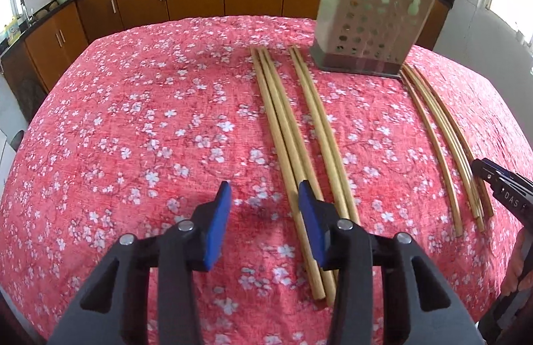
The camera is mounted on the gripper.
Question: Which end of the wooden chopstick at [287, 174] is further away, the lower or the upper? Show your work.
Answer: Ends: lower [318, 299]; upper [252, 47]
Axis, upper to lower (right, down, forward): [0.18, 0.88, -0.43]
Result: upper

